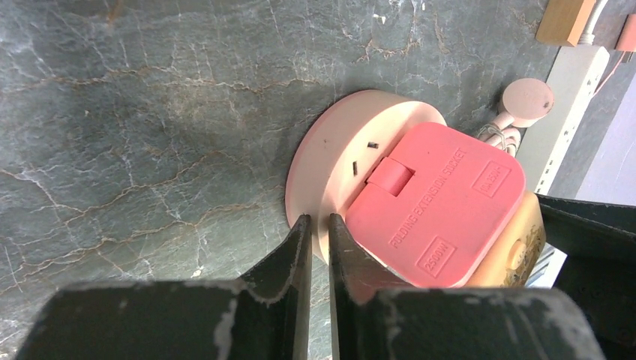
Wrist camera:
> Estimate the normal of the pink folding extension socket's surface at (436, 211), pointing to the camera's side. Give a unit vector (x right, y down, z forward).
(-0.35, -0.37, -0.86)
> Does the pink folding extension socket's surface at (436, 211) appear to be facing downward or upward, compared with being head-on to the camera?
Up
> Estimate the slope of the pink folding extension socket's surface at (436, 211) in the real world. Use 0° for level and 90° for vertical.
75 degrees
